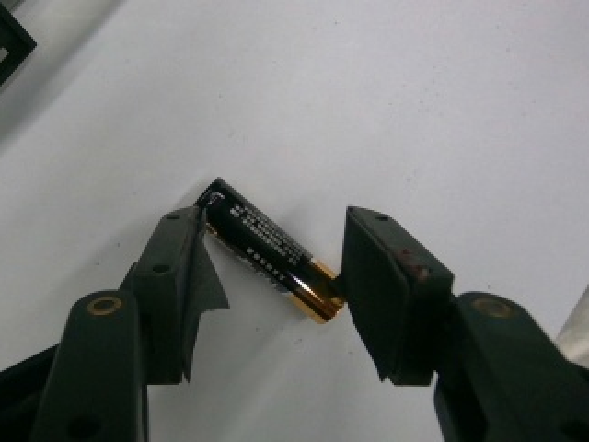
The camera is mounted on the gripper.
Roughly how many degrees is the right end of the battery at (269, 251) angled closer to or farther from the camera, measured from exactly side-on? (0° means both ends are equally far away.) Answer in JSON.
{"direction": "farther", "degrees": 9}

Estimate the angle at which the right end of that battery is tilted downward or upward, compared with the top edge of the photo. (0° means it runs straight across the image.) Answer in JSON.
{"direction": "down", "degrees": 39}

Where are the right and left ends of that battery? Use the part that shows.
(340, 309) and (200, 195)

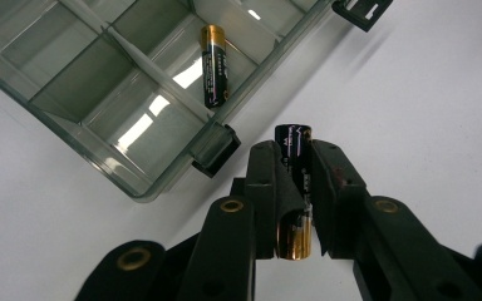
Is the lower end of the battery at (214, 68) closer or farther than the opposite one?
closer

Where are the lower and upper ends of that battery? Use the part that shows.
(217, 107) and (212, 25)

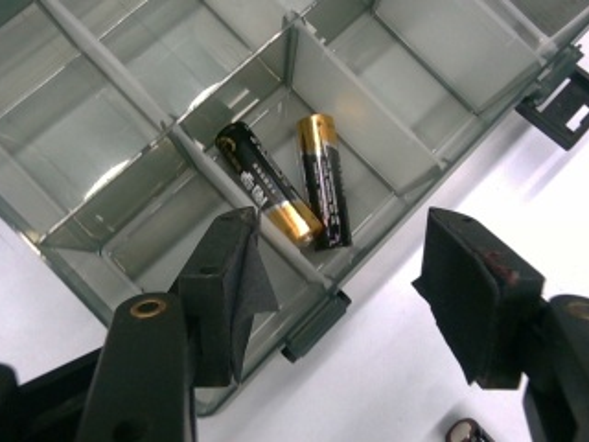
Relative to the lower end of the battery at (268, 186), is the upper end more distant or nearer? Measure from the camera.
more distant

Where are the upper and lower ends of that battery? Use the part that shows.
(223, 128) and (311, 241)

